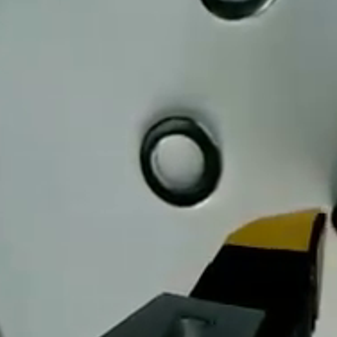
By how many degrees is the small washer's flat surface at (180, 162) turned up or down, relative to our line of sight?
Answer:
5 deg down
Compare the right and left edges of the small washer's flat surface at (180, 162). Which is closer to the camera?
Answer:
right
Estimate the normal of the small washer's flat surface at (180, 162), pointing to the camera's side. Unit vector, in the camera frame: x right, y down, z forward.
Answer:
x=-0.42, y=0.10, z=-0.90
